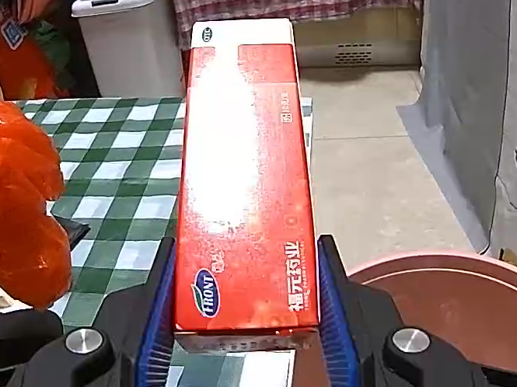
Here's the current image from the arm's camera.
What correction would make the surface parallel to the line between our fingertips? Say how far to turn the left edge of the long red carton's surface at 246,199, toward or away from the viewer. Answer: turn it toward the viewer by 2 degrees
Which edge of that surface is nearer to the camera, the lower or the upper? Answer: the lower edge
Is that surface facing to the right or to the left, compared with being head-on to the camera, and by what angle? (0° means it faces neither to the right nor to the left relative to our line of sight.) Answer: to the left by 2 degrees
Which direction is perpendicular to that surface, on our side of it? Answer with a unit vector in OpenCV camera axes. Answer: [-0.02, -0.48, -0.88]
